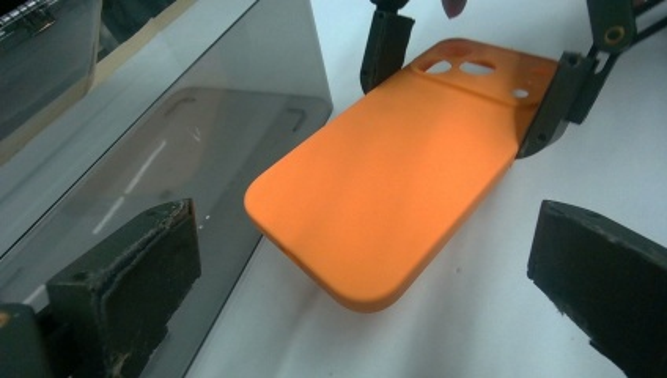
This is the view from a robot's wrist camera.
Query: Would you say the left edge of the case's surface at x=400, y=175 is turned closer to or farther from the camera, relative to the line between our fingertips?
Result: Farther.
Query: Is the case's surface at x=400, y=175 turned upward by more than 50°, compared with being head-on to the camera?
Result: No.
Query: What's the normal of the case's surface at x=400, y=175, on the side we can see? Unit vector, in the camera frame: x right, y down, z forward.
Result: (-0.18, -0.62, -0.76)
